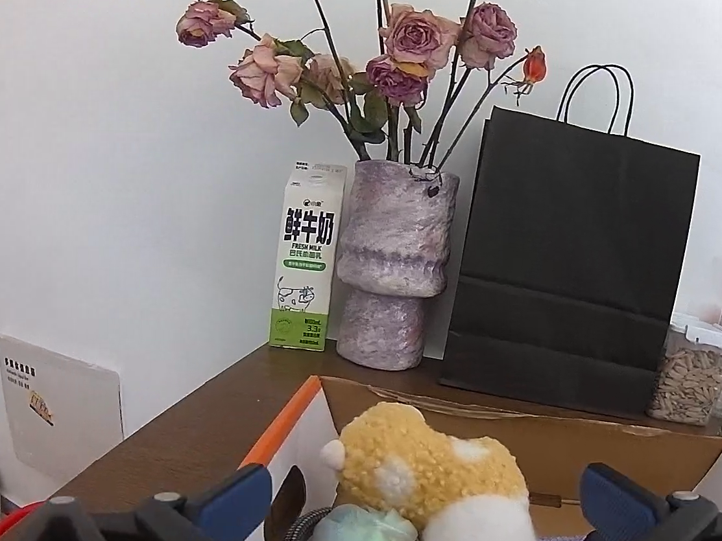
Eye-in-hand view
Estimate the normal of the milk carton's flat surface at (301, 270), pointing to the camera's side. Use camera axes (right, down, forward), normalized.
x=0.00, y=0.12, z=-0.99
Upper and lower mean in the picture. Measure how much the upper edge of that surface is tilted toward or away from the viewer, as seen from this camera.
toward the viewer by 7°
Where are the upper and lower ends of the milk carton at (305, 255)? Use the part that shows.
(314, 162) and (298, 348)
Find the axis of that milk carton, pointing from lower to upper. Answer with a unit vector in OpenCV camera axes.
x=0.10, y=-0.99, z=-0.11
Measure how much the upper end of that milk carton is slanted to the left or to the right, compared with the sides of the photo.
to the right by 5°
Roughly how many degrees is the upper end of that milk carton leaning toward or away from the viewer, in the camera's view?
toward the viewer by 5°
